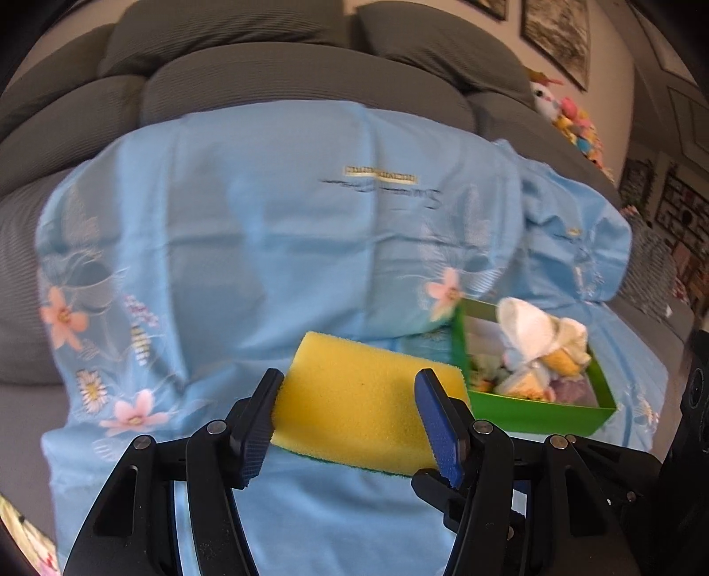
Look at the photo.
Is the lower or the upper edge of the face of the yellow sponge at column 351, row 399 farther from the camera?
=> upper
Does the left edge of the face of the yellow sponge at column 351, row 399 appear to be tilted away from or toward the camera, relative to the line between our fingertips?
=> toward
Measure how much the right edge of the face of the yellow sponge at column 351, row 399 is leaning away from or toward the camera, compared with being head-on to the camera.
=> away by 18 degrees
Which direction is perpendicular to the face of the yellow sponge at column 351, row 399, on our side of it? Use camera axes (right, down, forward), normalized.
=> (0.28, -0.77, -0.58)
